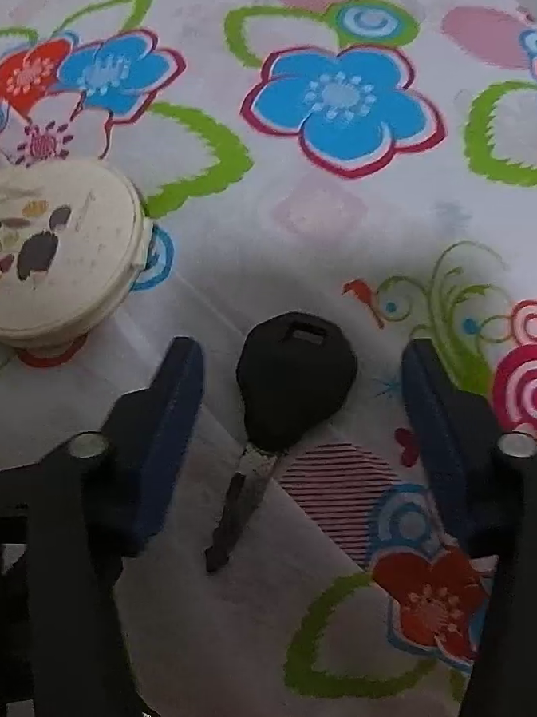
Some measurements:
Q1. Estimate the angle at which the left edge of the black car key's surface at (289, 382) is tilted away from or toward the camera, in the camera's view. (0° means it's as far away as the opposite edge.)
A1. away by 4 degrees

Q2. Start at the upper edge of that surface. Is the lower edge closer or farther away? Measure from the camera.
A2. closer

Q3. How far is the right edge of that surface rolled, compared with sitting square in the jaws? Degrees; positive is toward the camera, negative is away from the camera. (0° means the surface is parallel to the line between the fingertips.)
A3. 3

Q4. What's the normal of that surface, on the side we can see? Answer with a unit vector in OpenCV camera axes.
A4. [-0.11, -0.37, -0.92]

